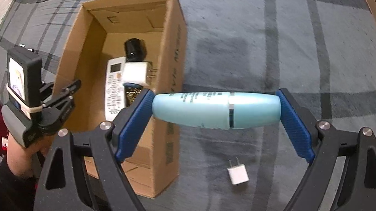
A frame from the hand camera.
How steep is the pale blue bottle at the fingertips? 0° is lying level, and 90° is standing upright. 3°
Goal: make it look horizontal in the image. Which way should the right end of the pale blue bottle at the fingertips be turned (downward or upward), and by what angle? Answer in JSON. {"turn": "up", "degrees": 2}
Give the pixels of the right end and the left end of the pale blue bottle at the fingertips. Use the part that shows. 281,110 and 151,105
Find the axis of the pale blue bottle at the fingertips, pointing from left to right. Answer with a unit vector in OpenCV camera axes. [0.96, 0.07, -0.26]
